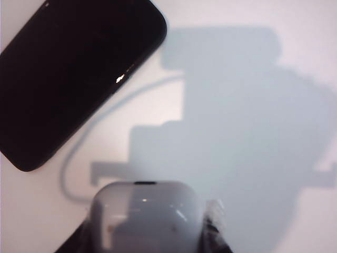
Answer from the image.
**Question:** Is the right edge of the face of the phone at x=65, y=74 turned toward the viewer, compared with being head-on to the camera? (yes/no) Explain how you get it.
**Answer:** Normal (right, down, forward): [-0.13, 0.09, -0.99]
Result: Yes.

